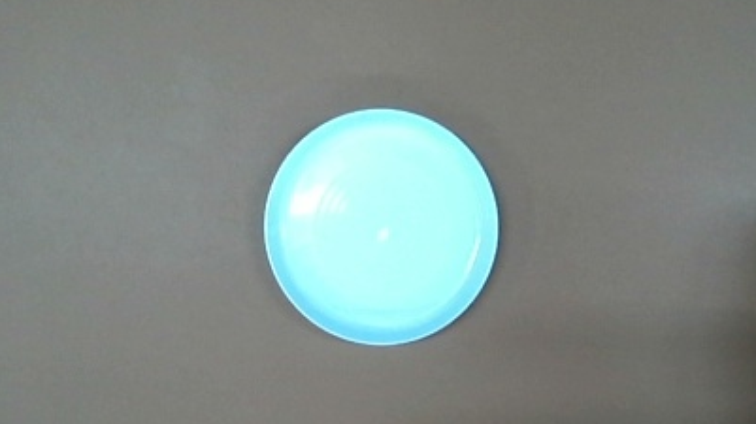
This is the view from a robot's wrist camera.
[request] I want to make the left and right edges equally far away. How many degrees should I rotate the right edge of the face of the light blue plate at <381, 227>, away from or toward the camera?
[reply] turn it 1° away from the camera
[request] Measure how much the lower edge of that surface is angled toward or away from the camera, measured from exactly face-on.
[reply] 1° away from the camera
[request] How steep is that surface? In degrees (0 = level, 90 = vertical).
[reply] 2°
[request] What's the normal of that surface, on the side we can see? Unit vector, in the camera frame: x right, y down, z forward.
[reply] x=-0.03, y=-0.01, z=-1.00
